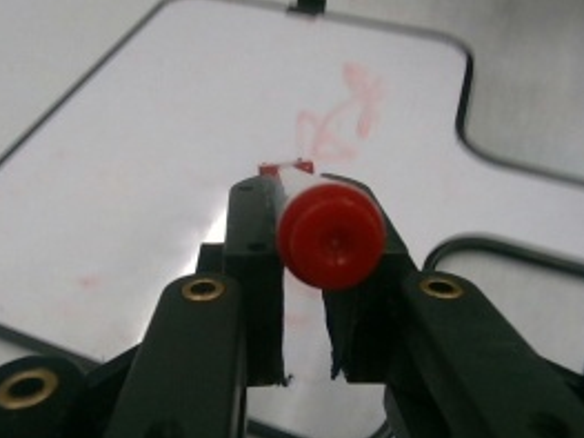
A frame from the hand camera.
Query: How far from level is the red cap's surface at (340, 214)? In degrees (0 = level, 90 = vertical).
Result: 53 deg
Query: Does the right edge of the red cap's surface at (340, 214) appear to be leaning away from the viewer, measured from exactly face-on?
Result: yes
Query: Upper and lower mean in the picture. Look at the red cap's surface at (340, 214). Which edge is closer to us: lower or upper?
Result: the upper edge
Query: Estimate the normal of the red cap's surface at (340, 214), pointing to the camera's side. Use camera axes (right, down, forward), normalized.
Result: (0.10, 0.22, -0.97)
